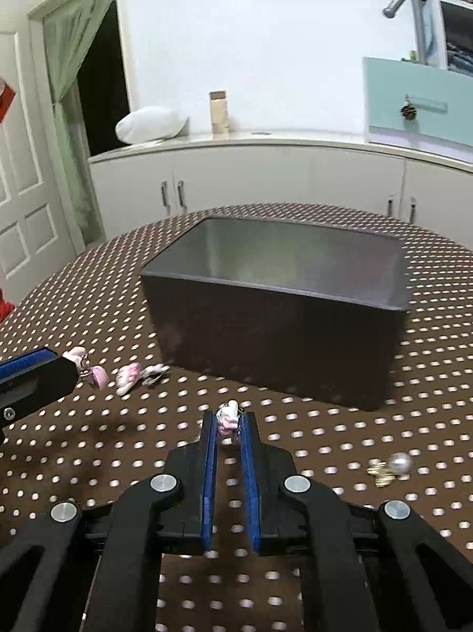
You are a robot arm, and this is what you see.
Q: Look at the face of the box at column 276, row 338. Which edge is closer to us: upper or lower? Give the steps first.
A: Normal (right, down, forward): (-0.36, 0.56, -0.74)
Result: the upper edge
